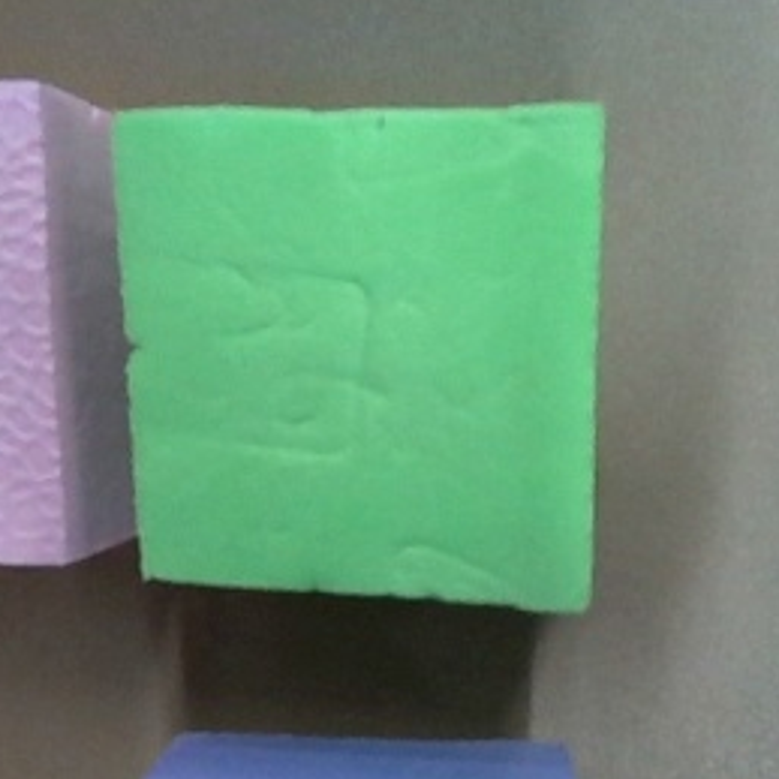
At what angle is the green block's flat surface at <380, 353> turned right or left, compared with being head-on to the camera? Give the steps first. Normal (right, down, forward): x=-0.18, y=0.03, z=-0.98
Result: left by 11 degrees
